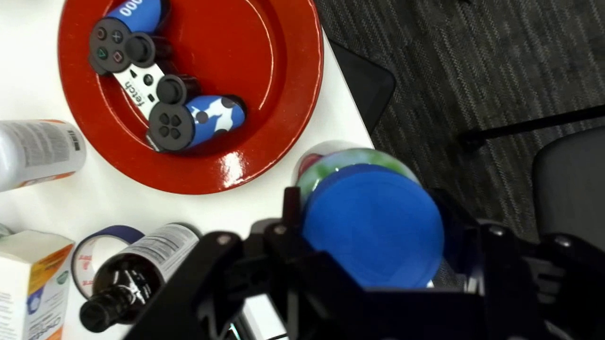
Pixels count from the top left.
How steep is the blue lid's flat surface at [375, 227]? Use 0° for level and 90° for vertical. 13°
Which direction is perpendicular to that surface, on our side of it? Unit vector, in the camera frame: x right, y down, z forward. (0.02, -0.03, -1.00)
